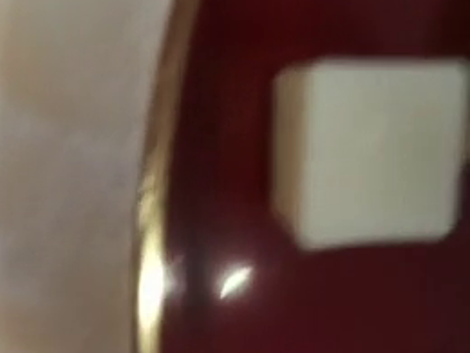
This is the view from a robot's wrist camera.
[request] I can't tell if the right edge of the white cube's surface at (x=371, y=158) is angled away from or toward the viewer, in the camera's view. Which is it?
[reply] away from the viewer
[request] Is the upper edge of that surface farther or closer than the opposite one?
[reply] closer
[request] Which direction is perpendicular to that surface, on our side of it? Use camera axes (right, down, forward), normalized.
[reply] [0.38, 0.14, -0.91]
